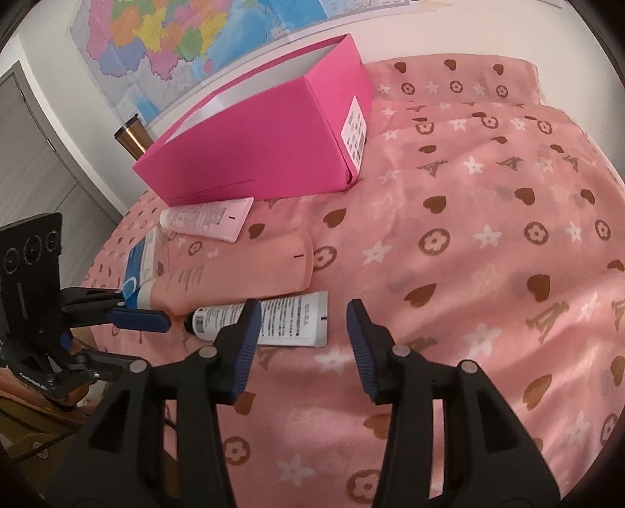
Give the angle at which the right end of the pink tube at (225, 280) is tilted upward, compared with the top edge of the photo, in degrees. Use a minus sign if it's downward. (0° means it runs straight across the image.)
15
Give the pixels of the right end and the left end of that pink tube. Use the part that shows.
(315, 254) and (137, 304)
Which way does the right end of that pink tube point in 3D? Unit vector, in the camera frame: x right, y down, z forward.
x=0.96, y=-0.28, z=-0.04
